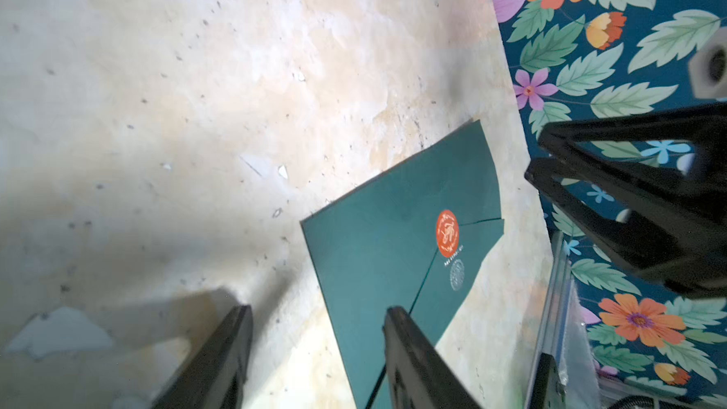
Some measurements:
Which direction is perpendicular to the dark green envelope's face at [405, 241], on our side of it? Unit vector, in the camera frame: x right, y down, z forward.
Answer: x=0.76, y=-0.02, z=-0.65
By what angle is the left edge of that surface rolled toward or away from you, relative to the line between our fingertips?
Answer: Toward me by 41°
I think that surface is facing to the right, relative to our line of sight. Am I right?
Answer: Yes
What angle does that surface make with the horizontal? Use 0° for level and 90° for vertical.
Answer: 1°
